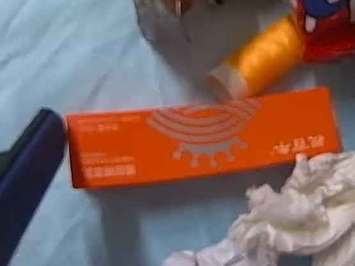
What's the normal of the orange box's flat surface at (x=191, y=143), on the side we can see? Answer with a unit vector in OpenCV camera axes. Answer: [0.12, -0.10, -0.99]
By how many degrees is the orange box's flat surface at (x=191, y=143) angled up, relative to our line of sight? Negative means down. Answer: 4
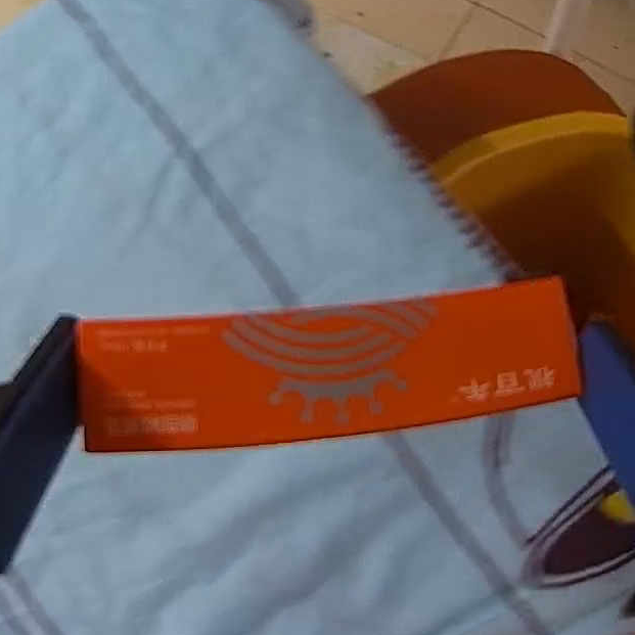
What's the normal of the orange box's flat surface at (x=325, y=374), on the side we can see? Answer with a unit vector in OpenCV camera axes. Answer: [0.05, -0.19, -0.98]
